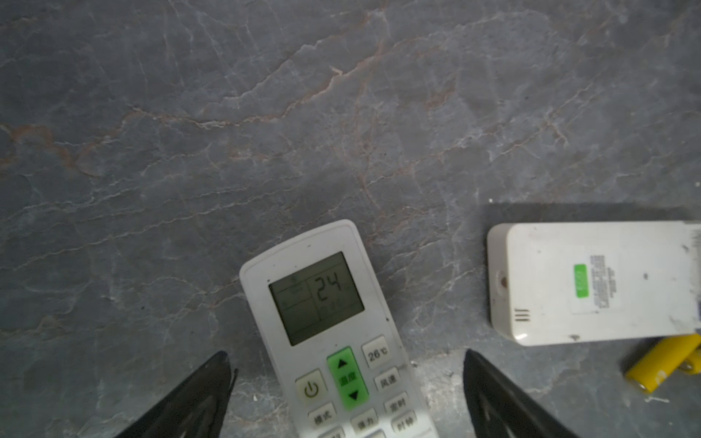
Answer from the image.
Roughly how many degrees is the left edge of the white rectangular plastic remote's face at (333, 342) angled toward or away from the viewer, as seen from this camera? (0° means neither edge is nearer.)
3° toward
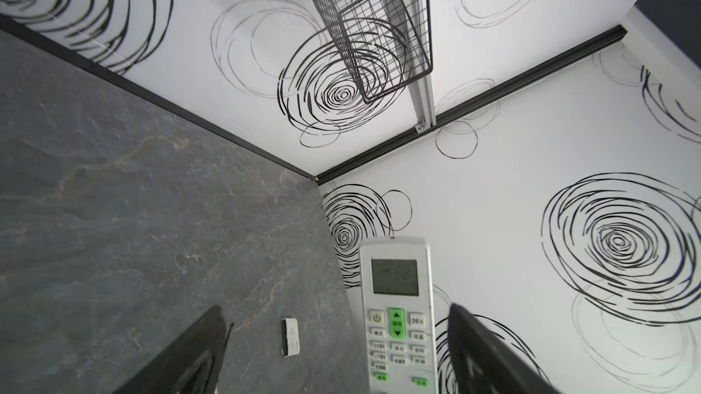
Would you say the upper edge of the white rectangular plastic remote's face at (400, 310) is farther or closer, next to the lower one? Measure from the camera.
closer
